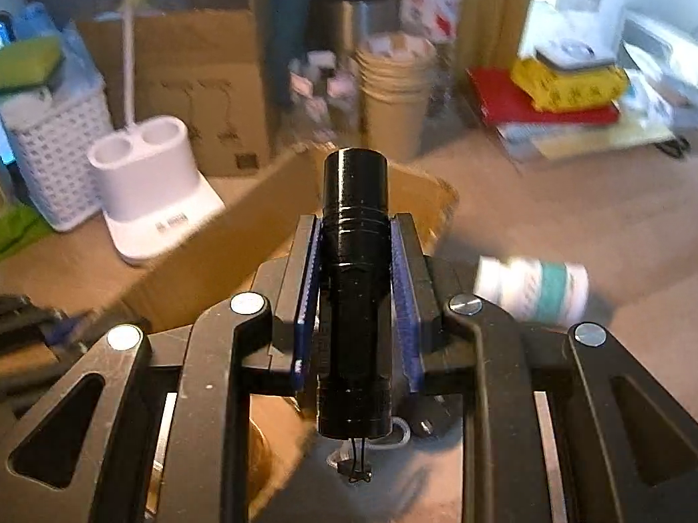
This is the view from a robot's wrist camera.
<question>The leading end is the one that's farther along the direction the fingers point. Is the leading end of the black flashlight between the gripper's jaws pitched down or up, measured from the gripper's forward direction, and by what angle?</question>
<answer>up by 46°</answer>
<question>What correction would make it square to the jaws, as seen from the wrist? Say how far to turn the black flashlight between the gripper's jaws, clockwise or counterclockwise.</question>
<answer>0°</answer>
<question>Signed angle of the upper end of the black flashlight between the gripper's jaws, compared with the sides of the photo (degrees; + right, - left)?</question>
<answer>0</answer>
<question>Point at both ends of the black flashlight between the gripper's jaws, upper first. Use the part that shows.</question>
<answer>(354, 148) and (355, 439)</answer>
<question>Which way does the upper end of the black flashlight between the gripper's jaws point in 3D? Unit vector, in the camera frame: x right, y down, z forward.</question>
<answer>(0.00, -0.99, 0.16)</answer>
